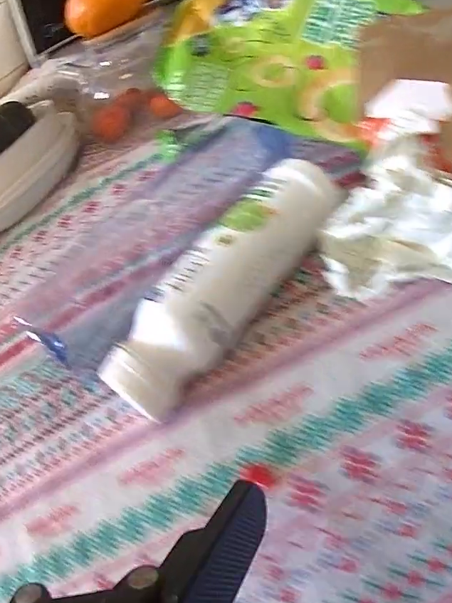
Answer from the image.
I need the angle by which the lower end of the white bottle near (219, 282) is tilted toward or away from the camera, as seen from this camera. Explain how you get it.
Ends: lower (128, 402); upper (324, 173)
Axis, upper to lower (right, down, forward): x=-0.62, y=0.73, z=-0.28
Result: 20° toward.
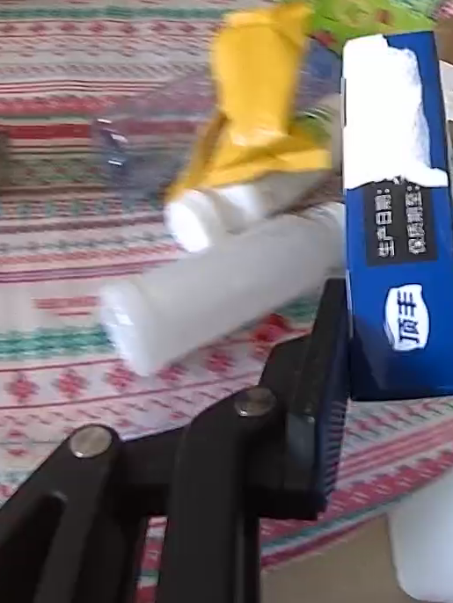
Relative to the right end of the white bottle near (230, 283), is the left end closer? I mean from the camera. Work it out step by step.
Ends: left (111, 341); right (351, 223)
Axis, right to left (right, down, forward): x=-0.81, y=0.42, z=-0.40
Result: Yes.
